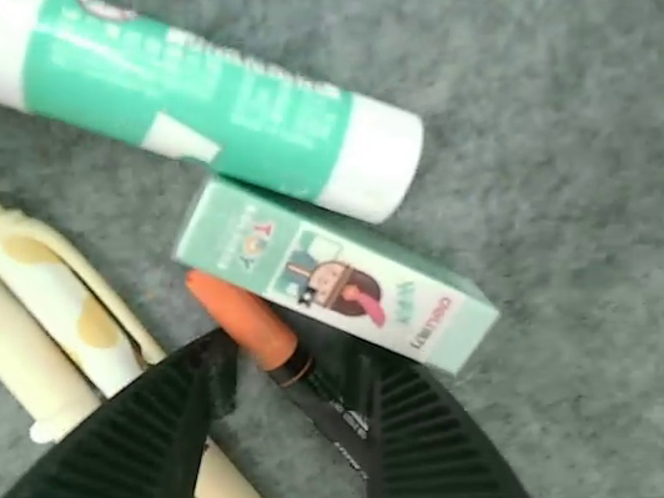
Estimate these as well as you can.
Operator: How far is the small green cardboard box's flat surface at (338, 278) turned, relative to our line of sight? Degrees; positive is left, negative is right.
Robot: -10
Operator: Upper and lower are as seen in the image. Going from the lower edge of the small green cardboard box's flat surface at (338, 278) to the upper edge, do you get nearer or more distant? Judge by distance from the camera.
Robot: nearer
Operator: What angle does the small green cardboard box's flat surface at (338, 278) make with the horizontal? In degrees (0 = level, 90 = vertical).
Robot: 2°
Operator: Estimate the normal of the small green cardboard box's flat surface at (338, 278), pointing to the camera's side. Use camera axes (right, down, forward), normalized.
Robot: (0.14, 0.41, -0.90)
